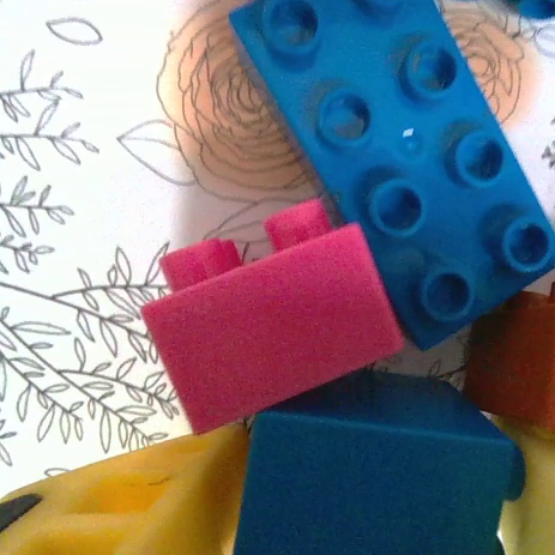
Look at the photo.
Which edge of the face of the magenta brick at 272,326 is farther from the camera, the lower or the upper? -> lower
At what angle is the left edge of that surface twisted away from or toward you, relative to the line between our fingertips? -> toward by 8 degrees
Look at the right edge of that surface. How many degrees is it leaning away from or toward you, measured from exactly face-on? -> toward by 3 degrees
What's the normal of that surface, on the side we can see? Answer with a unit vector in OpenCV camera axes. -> (-0.04, 0.07, -1.00)
